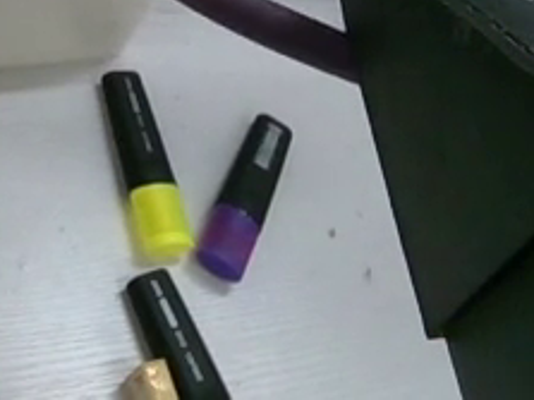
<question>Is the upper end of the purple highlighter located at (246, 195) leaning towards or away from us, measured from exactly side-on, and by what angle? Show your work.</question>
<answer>Ends: upper (276, 120); lower (214, 274)
Axis, lower to upper (right, down, forward): [0.30, -0.72, 0.62]
Result: Away from us by 38°</answer>
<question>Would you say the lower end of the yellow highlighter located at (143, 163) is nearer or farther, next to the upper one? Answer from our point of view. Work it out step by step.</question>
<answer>Ends: lower (169, 263); upper (118, 70)
Axis, upper to lower (right, down, forward): [0.30, 0.88, -0.36]
Result: Nearer</answer>
